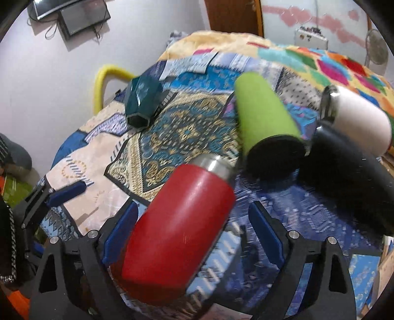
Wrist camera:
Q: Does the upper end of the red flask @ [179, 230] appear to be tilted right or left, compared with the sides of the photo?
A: Right
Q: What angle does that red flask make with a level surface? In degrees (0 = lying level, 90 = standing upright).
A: 3°
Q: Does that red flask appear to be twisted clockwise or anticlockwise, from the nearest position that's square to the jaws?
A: Clockwise
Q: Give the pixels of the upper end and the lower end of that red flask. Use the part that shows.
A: [218, 155] and [137, 300]
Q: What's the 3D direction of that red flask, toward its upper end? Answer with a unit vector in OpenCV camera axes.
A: [0.44, -0.78, 0.44]
